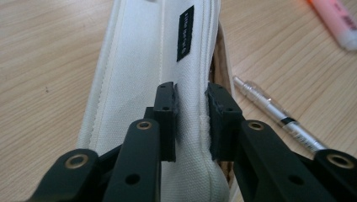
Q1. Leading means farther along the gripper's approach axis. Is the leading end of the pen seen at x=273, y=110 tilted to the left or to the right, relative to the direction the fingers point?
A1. to the left

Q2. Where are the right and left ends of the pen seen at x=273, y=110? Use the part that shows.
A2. x=321, y=152 and x=234, y=75

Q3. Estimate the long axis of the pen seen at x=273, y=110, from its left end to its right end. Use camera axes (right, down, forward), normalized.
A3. [0.64, 0.69, -0.33]

